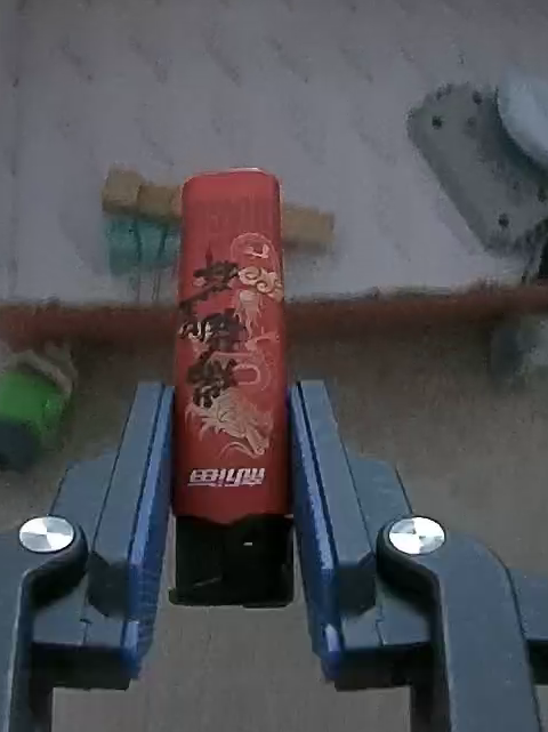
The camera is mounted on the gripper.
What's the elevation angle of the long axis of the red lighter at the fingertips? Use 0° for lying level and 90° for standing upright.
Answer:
13°
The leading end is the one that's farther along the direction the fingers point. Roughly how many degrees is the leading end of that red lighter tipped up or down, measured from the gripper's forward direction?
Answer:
Up by 44°
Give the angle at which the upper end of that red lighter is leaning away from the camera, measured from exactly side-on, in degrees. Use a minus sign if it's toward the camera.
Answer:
18
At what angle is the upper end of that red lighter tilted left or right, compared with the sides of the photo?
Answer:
0°
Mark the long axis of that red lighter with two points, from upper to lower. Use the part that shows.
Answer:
<232, 170> and <232, 606>
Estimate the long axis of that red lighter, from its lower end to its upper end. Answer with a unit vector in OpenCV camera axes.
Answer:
[-0.02, -0.95, 0.32]
